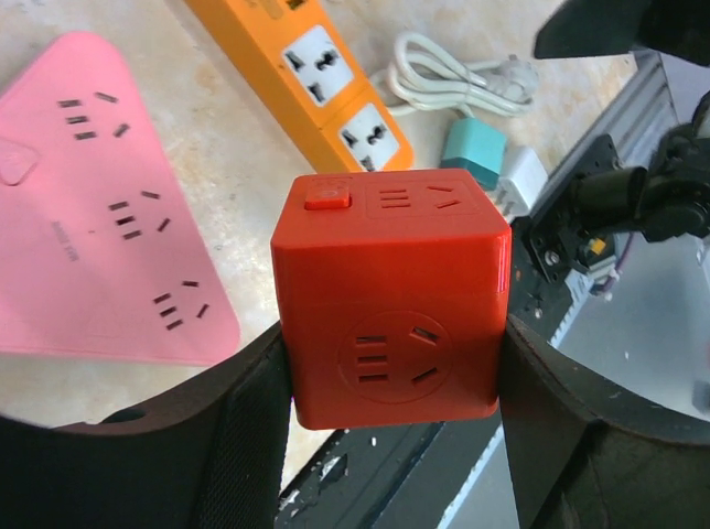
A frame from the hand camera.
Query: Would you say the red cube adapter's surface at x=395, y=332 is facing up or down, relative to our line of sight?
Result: Down.
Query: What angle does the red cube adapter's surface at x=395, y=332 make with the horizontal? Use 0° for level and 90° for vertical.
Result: 44°.
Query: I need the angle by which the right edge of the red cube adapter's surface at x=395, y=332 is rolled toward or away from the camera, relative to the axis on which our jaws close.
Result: 4° away.
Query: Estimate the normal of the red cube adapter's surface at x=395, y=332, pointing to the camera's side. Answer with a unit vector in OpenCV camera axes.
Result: x=-0.02, y=0.43, z=-0.90
